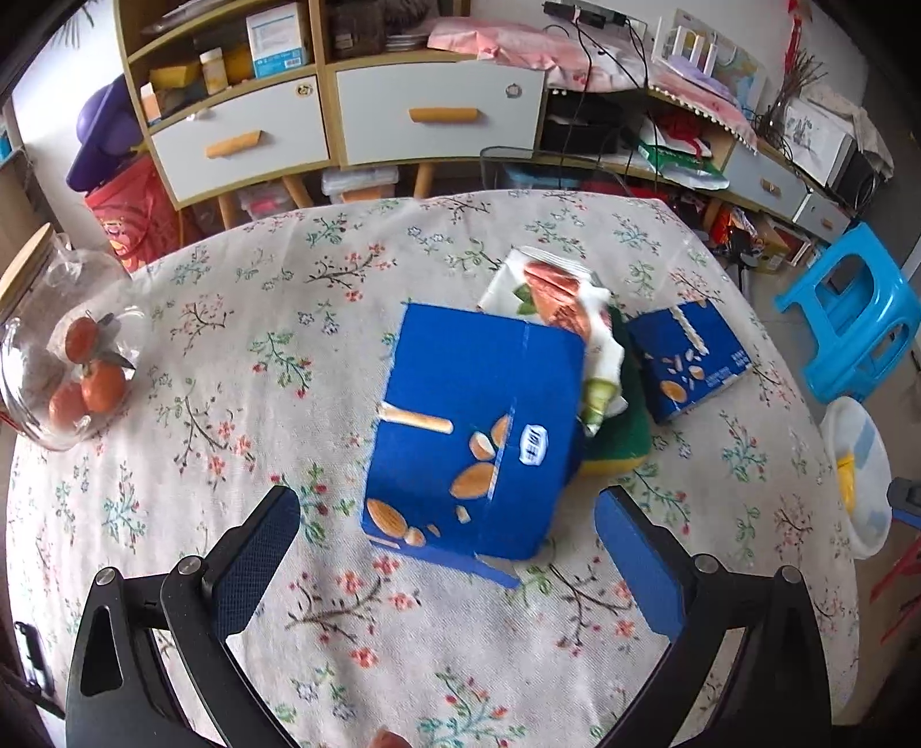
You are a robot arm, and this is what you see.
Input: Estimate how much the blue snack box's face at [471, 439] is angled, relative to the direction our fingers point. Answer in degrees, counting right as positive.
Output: -11
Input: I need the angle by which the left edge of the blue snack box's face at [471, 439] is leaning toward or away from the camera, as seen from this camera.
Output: 6° away
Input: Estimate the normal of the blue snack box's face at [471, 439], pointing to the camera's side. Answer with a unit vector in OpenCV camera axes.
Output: x=-0.13, y=-0.12, z=-0.98
